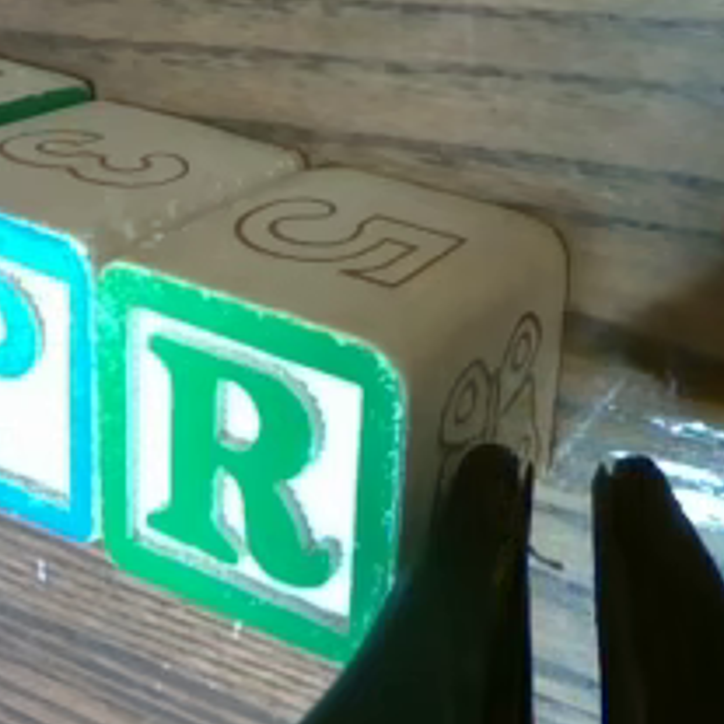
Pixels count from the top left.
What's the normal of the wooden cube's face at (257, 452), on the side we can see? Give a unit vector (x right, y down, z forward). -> (-0.54, 0.38, -0.75)
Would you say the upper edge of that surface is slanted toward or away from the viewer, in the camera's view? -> toward the viewer
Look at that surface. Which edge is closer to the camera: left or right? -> the right edge
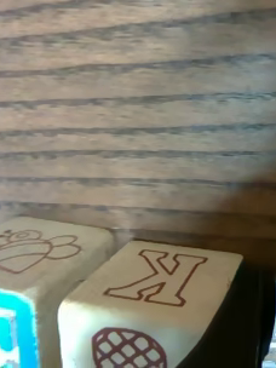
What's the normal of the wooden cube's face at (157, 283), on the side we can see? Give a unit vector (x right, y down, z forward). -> (-0.01, -0.94, -0.34)
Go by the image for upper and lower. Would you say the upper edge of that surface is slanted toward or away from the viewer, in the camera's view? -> away from the viewer
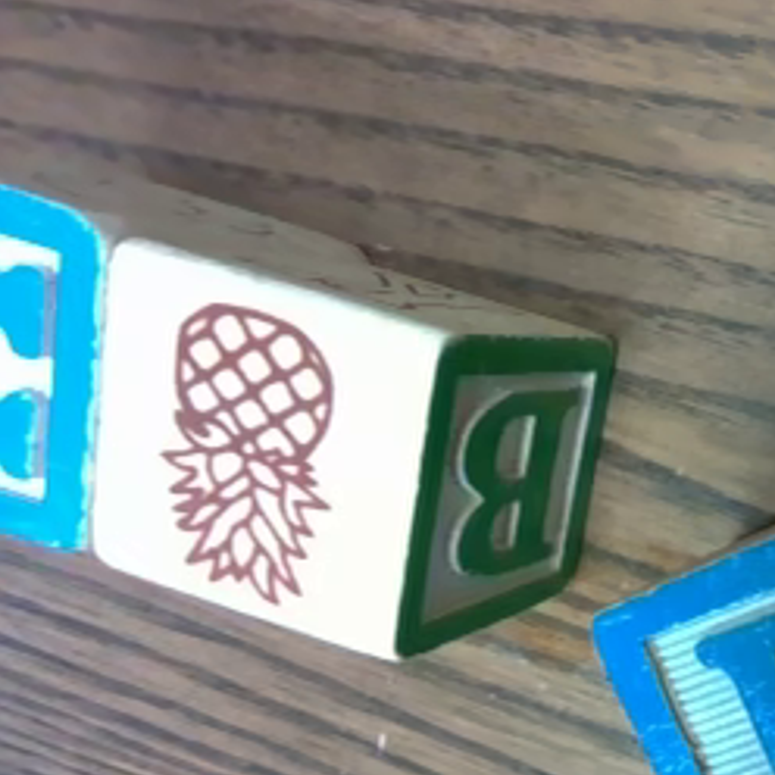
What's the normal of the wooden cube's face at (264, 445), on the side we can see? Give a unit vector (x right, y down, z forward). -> (-0.61, 0.05, -0.79)
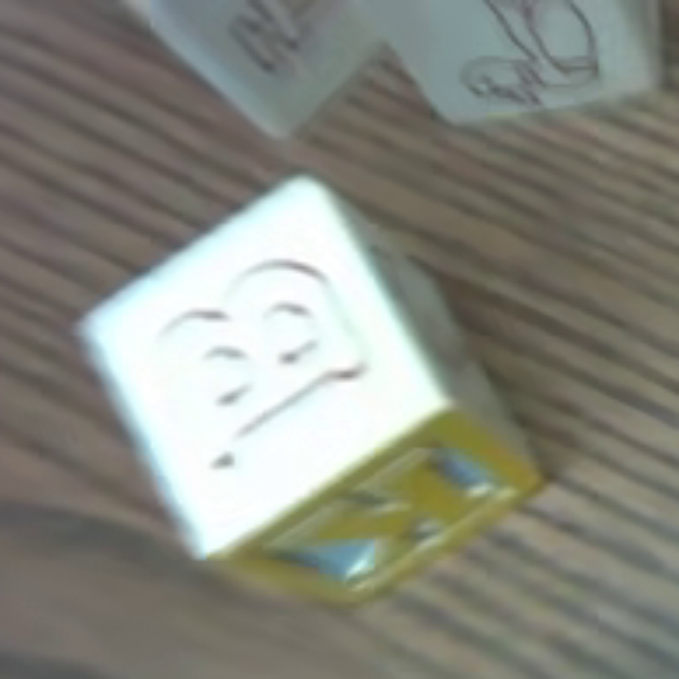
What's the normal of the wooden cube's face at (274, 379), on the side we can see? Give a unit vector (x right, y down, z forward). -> (-0.49, -0.33, -0.81)
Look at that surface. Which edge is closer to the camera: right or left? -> the right edge
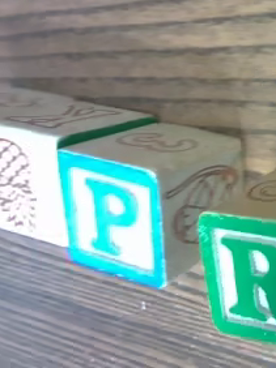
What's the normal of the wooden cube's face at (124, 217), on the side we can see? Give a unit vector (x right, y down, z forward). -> (-0.71, 0.33, -0.62)
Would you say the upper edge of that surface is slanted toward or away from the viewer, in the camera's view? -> toward the viewer
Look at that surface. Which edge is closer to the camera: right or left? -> the right edge
